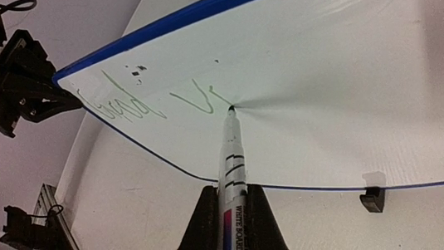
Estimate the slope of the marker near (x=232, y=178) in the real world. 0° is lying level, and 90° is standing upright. 30°.
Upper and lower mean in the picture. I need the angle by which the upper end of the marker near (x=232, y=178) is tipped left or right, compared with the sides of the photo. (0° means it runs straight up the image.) 0°.
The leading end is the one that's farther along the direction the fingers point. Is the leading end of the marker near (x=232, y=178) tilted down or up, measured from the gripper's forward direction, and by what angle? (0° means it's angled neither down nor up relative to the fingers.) 12° down.
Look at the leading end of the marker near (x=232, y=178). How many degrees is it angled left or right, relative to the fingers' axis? 0°.
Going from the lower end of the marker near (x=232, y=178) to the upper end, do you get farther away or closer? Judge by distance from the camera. Farther away.
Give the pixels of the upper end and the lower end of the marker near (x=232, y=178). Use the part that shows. (x=233, y=106) and (x=232, y=249)
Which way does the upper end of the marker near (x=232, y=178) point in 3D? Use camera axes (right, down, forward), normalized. (0.04, -0.49, 0.87)
